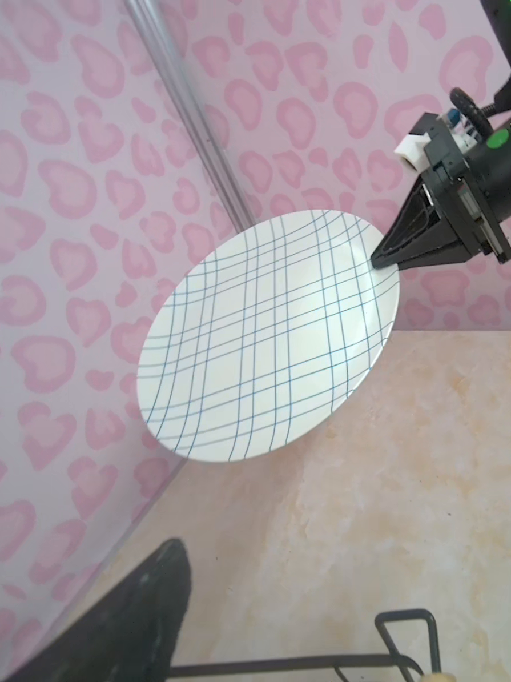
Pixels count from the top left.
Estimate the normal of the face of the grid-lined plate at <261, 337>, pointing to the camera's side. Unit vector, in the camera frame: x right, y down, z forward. (-0.49, -0.57, -0.66)
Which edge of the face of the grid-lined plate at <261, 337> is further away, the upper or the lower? upper
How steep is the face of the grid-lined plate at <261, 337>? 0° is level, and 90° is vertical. 16°
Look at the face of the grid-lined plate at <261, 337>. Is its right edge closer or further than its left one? closer
